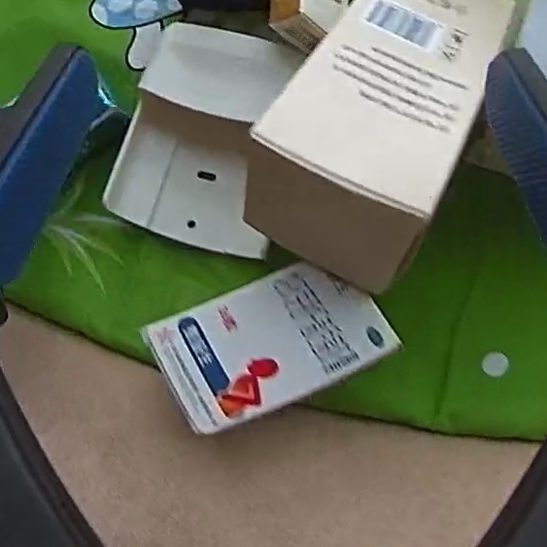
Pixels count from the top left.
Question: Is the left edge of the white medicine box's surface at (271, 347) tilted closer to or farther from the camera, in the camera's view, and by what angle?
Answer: 3° farther

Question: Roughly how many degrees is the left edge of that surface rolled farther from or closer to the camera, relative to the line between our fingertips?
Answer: 1° farther

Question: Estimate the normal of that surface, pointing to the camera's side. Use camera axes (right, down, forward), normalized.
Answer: [-0.04, -0.17, -0.98]

